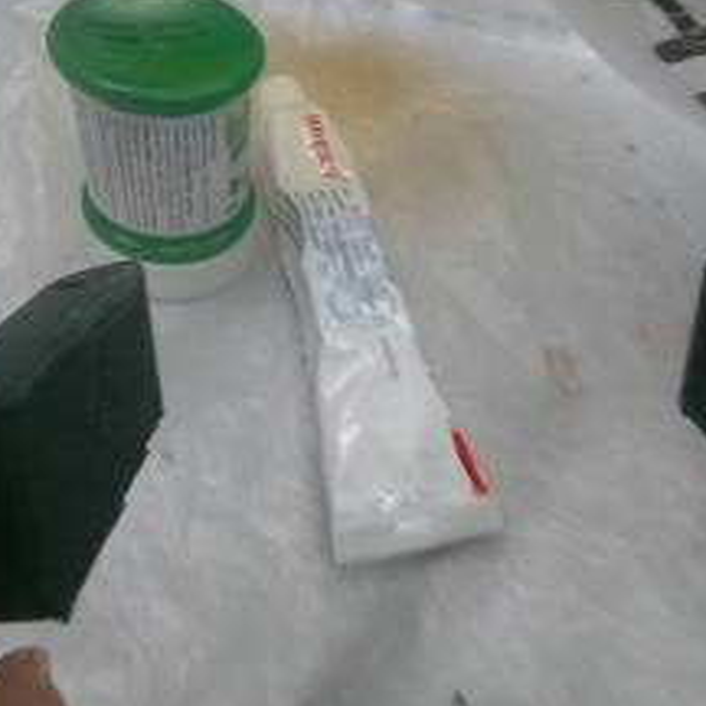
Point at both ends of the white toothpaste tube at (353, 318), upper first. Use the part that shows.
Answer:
(280, 76) and (424, 553)
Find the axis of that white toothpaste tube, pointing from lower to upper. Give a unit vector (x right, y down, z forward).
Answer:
x=-0.25, y=-0.86, z=0.45
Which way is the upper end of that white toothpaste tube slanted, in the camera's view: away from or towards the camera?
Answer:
away from the camera
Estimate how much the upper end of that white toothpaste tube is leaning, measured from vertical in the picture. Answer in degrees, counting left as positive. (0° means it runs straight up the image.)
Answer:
17
